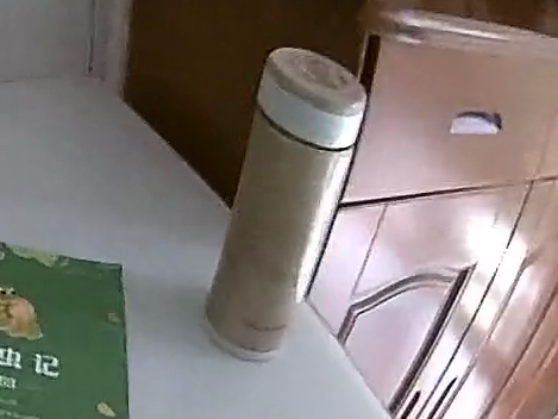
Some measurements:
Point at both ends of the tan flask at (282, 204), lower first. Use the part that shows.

(237, 355) and (311, 50)

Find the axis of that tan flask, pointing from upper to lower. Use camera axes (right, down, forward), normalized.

x=-0.26, y=0.83, z=0.49

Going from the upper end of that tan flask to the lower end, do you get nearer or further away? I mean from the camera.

further away

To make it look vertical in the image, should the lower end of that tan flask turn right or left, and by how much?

turn it 14 degrees right

